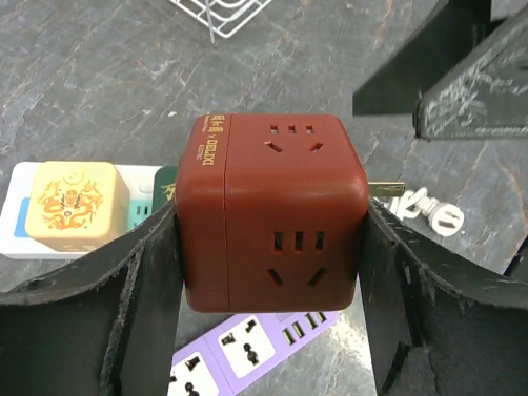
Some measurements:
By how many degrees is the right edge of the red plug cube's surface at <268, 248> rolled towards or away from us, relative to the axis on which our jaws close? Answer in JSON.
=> {"direction": "away", "degrees": 4}
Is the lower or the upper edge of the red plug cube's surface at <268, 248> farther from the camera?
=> the lower edge
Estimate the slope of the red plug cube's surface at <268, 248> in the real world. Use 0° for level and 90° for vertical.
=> 50°
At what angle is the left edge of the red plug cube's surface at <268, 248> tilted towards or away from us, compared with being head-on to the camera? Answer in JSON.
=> {"direction": "towards", "degrees": 3}
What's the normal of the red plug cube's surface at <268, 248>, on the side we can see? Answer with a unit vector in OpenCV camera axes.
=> [0.03, 0.52, -0.85]
